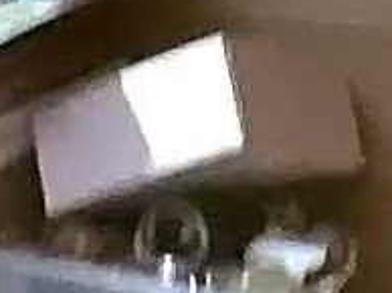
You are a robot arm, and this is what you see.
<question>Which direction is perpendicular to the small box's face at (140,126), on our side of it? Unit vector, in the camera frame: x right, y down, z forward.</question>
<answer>x=-0.56, y=-0.05, z=-0.82</answer>
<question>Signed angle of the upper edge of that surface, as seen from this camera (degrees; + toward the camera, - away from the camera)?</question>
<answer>-4</answer>
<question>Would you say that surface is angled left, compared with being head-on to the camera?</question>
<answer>yep</answer>
